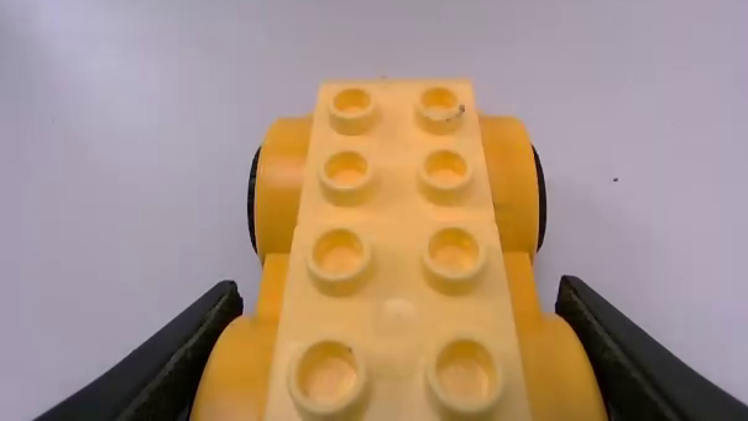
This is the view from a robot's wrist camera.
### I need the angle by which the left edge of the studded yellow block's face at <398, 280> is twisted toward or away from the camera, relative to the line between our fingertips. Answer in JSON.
{"direction": "toward", "degrees": 1}

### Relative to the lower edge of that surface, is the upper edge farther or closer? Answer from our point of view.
Farther

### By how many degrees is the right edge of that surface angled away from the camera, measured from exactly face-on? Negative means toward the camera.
0

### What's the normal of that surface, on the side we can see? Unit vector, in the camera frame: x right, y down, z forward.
x=-0.03, y=-0.56, z=-0.83

